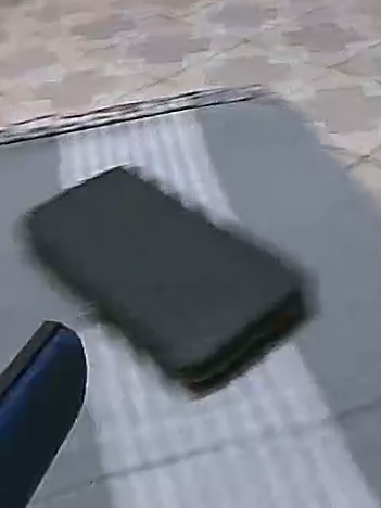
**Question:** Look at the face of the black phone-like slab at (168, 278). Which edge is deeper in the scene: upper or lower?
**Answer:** the upper edge

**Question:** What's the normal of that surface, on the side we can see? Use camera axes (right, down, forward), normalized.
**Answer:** [-0.14, -0.74, -0.66]

